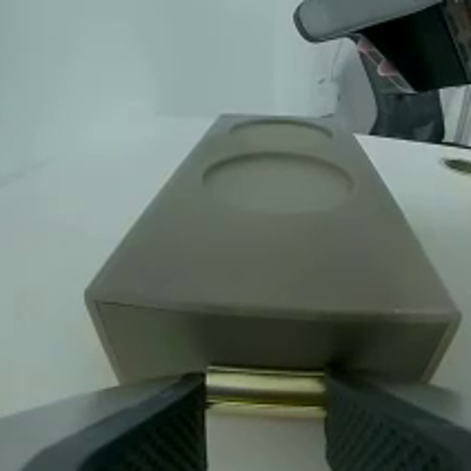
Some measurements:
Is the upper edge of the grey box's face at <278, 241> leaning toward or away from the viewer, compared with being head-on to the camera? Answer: Away from the viewer.
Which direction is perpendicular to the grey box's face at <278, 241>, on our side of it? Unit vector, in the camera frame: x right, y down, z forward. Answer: [-0.05, -0.82, -0.58]
